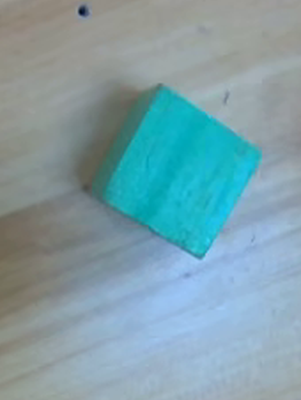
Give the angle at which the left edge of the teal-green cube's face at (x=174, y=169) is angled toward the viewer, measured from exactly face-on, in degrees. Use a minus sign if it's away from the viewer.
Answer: 12
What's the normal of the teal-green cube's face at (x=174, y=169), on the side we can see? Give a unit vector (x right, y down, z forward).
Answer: x=0.18, y=0.04, z=-0.98
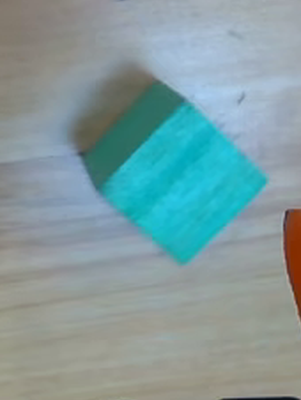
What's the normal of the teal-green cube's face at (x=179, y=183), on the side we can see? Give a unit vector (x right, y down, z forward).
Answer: x=0.22, y=0.30, z=-0.93
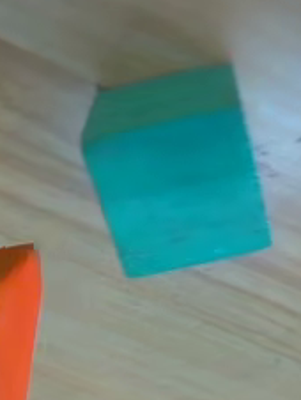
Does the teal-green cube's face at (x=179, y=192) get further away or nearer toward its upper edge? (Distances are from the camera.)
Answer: nearer
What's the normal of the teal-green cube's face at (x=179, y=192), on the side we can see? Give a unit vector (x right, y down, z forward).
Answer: x=-0.02, y=0.44, z=-0.90
